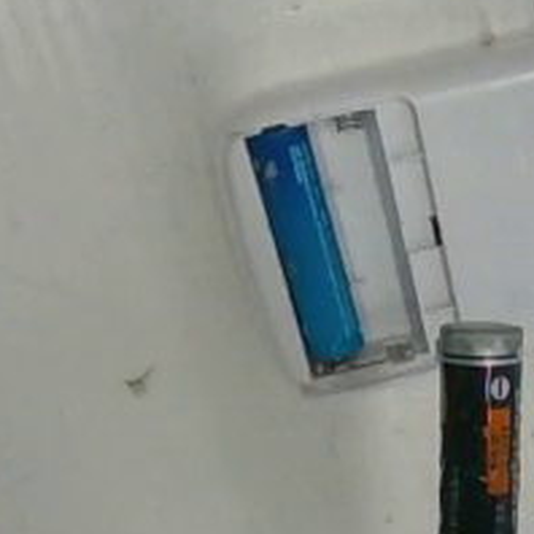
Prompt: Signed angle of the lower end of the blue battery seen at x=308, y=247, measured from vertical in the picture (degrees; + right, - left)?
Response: 16

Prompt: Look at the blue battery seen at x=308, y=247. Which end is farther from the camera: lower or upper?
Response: Lower

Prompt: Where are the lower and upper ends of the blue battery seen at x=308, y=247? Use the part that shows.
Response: x=341, y=363 and x=273, y=127

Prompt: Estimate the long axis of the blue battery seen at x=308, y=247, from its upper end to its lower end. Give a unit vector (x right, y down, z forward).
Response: (0.27, 0.90, 0.33)

